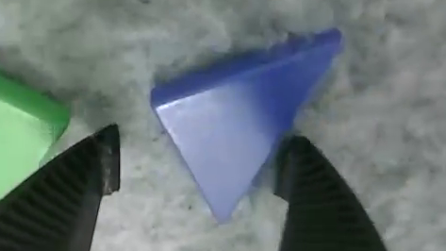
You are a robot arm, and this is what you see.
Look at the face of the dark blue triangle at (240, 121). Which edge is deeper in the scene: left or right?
The right edge
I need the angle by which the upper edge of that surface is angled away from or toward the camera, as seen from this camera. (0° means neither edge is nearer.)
38 degrees toward the camera
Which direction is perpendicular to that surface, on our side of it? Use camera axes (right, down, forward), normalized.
[0.17, 0.61, -0.77]
